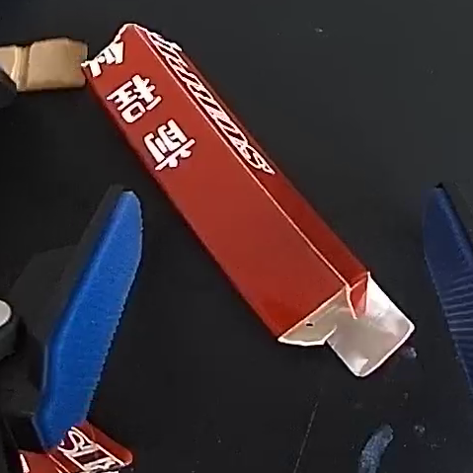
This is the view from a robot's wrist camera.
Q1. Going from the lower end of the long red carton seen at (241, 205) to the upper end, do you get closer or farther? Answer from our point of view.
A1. farther

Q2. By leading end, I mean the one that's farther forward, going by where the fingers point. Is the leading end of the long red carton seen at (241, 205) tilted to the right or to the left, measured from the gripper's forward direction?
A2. left

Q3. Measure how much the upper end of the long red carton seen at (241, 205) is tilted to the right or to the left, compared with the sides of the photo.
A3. left by 39 degrees

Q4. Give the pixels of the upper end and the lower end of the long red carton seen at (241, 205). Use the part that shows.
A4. (111, 36) and (379, 365)

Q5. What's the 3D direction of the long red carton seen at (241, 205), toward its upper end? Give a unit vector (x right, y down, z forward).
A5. (-0.60, -0.76, 0.23)

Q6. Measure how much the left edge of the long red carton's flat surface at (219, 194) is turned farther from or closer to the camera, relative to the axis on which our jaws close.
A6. farther by 6 degrees

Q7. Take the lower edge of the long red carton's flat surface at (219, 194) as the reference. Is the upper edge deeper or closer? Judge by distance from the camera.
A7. deeper

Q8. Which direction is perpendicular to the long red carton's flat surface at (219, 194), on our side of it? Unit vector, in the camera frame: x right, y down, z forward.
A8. (-0.17, -0.18, -0.97)

